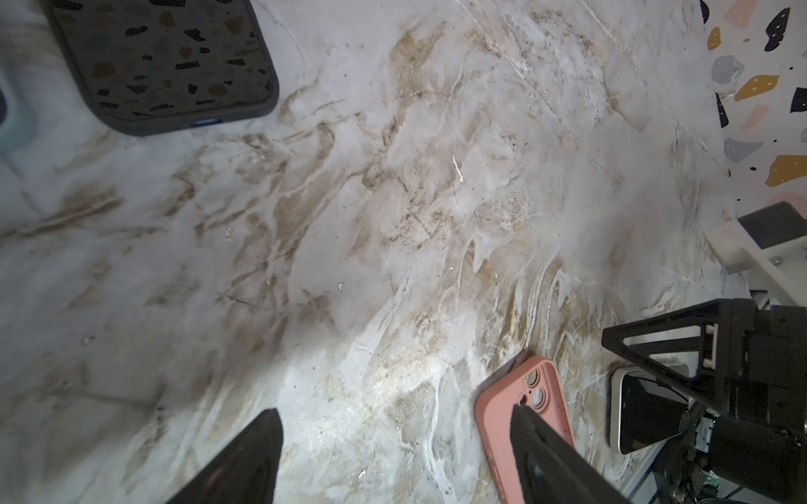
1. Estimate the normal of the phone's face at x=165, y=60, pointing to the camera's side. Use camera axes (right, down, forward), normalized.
[0.48, -0.04, -0.88]
